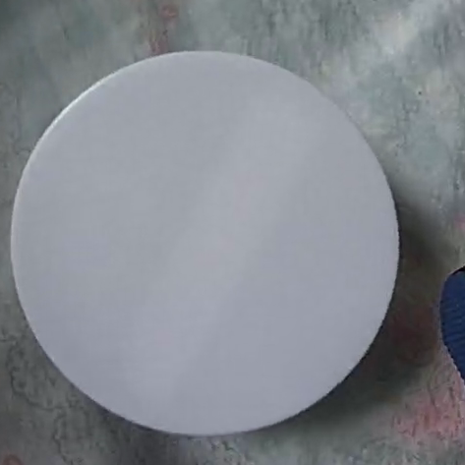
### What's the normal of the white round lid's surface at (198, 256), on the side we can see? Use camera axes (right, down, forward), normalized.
x=-0.06, y=0.09, z=-0.99

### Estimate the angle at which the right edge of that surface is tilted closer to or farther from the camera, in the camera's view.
7° closer

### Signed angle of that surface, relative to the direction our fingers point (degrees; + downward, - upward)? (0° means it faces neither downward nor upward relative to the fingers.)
-22

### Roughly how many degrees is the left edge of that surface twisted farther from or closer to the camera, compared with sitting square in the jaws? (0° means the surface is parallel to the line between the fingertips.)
6° farther

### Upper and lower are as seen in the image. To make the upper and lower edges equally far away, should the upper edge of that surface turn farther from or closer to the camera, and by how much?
turn it 7° farther from the camera

